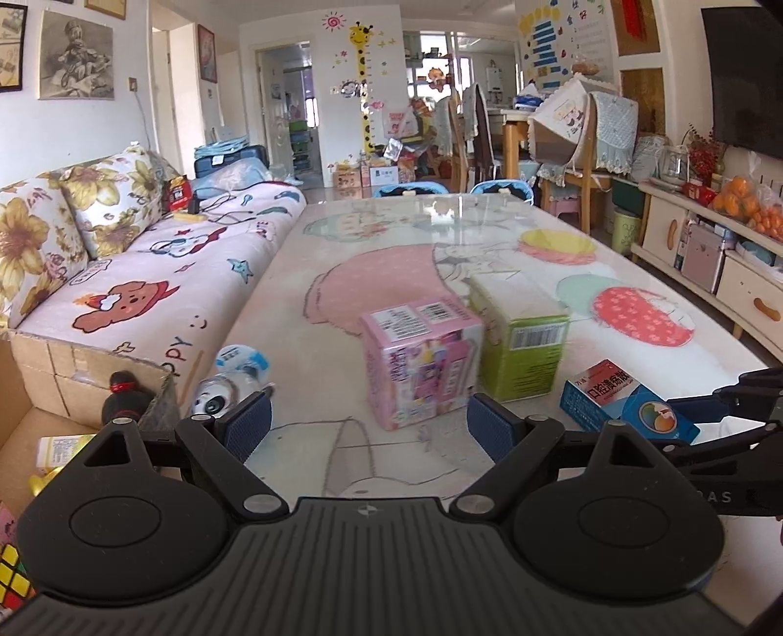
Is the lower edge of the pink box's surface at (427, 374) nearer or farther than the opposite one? farther
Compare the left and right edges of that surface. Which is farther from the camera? right
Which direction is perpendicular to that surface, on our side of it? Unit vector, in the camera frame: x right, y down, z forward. x=0.36, y=0.47, z=-0.81
